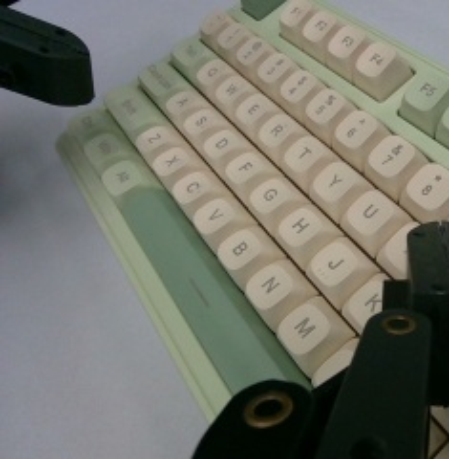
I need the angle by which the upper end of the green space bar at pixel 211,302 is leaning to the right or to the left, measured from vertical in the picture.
To the left by 35°
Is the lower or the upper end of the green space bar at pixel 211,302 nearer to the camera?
The lower end
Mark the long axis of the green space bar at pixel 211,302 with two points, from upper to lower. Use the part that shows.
134,192 and 283,405
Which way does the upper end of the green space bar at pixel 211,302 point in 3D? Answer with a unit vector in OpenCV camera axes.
[-0.43, -0.57, 0.70]
